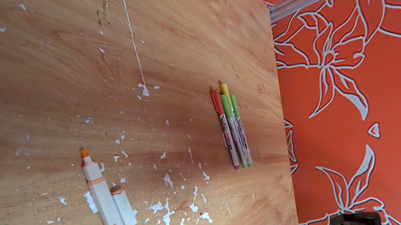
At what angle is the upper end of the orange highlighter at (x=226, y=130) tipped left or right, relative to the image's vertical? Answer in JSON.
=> {"direction": "left", "degrees": 17}
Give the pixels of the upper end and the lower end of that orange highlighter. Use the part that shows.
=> (x=214, y=90) and (x=238, y=169)
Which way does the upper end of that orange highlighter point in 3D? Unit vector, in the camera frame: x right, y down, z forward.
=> [-0.32, -0.95, 0.00]
